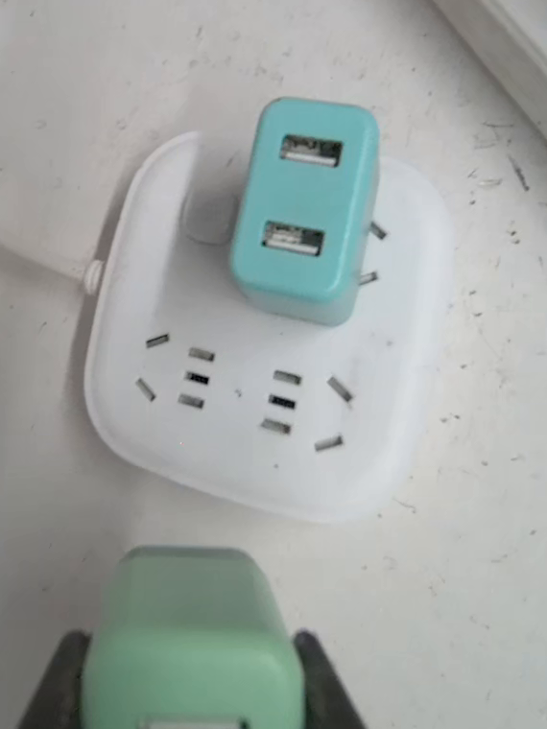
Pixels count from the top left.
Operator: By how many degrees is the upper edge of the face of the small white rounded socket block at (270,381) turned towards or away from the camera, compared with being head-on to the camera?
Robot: Away from the camera by 5°.
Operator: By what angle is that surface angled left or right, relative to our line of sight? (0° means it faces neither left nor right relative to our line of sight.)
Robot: Left by 9°.
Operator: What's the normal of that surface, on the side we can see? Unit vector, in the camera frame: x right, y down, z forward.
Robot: x=-0.16, y=-0.10, z=-0.98
